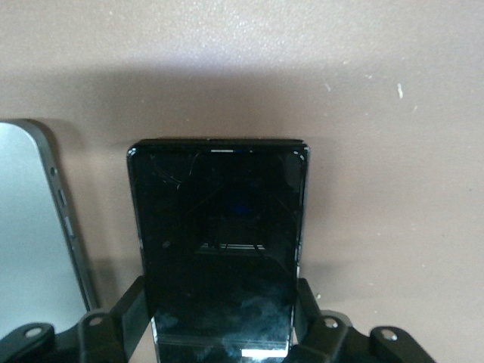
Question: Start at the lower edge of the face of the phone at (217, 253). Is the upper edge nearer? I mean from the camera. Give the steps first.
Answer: Normal (right, down, forward): [-0.03, 0.33, -0.94]
Result: Yes.

